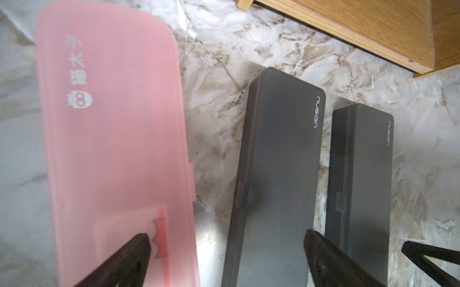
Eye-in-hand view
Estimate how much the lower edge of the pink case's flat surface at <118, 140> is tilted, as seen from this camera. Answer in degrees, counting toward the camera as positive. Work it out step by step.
Normal (right, down, forward): [0.40, -0.06, -0.92]
Result: 4
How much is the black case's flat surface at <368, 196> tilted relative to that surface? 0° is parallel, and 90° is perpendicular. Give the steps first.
Normal (right, down, forward): [0.35, -0.06, -0.94]
Other normal: [0.40, -0.06, -0.92]
Result: 3°
